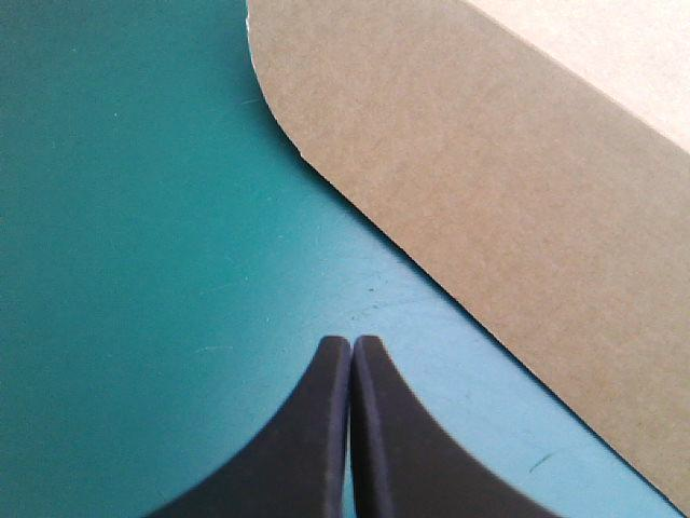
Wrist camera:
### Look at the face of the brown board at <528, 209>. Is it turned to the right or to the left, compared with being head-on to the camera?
Left.

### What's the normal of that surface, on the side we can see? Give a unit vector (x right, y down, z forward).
(-0.51, 0.17, -0.84)

